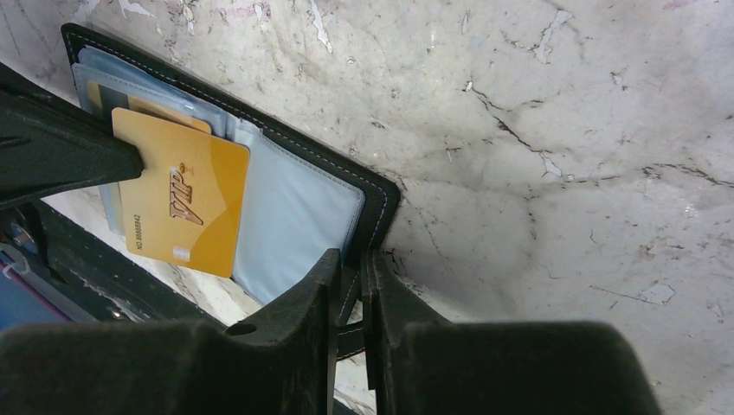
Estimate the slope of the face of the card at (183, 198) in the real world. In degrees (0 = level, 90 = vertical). 21°.
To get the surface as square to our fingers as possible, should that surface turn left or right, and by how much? Turn it right by 6°.
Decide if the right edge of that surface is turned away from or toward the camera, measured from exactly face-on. Toward the camera.
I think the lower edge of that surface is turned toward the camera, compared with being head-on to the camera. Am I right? No.
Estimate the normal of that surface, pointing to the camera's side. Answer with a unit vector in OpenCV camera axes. (-0.10, 0.55, -0.83)
